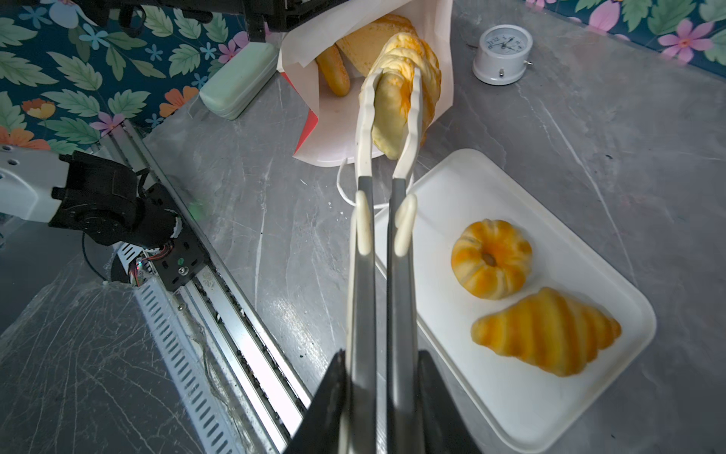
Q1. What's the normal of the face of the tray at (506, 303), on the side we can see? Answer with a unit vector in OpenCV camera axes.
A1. [-0.21, -0.34, -0.91]

